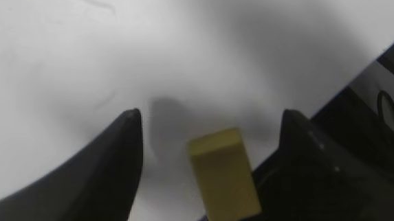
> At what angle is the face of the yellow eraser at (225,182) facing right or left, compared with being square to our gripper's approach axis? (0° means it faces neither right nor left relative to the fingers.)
2 deg right.
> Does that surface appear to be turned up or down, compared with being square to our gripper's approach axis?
Up.
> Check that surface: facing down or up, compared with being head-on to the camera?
Down.
